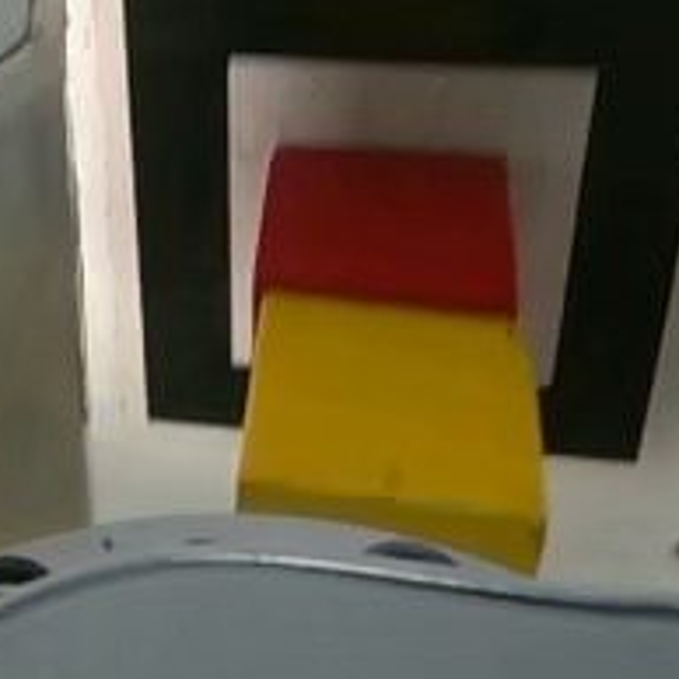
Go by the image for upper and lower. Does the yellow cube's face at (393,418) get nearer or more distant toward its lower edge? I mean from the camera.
Nearer

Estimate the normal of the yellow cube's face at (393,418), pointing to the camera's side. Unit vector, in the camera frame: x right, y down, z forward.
[0.08, -0.75, -0.66]

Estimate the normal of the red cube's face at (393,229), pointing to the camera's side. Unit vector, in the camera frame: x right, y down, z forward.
[0.06, -0.75, -0.66]

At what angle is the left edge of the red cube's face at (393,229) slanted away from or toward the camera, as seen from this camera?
7 degrees toward

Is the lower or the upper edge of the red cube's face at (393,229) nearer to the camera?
Lower

